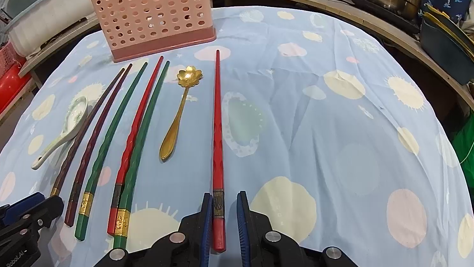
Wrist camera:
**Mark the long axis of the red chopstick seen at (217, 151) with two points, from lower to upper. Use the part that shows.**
(219, 252) and (217, 49)

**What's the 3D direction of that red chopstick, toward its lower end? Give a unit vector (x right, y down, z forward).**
[0.07, 0.75, -0.65]

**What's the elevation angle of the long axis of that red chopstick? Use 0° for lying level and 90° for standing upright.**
2 degrees

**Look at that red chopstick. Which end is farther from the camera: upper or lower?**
upper

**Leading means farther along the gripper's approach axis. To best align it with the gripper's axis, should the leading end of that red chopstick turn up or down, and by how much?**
turn it down by 39 degrees

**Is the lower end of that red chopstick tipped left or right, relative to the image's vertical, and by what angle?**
0 degrees

